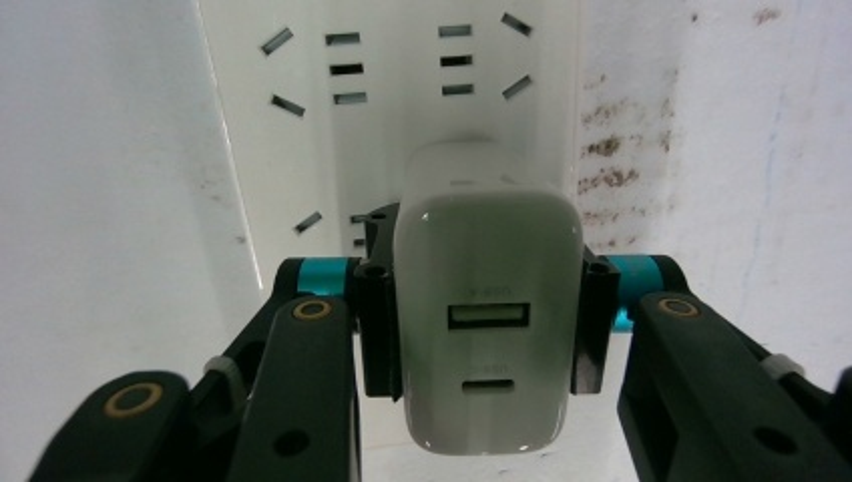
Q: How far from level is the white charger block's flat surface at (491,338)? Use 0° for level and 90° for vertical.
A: 4 degrees
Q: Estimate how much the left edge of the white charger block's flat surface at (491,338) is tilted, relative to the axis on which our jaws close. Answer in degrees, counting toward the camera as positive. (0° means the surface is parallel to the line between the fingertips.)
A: 2
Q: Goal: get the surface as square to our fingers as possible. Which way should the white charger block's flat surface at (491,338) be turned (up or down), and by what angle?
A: turn it up by 3 degrees
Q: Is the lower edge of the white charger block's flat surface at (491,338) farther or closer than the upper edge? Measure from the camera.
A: farther
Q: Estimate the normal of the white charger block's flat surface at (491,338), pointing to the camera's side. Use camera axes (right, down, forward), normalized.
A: (0.05, 0.35, -0.94)
